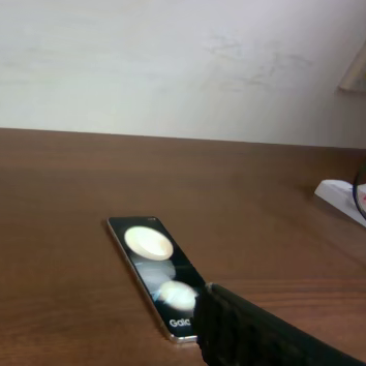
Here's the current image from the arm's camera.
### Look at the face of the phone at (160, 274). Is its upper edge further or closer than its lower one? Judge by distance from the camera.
Further

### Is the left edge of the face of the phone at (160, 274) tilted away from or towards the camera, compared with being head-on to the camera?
Towards the camera

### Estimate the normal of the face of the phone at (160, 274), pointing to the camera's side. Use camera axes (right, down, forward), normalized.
x=0.32, y=-0.84, z=-0.43

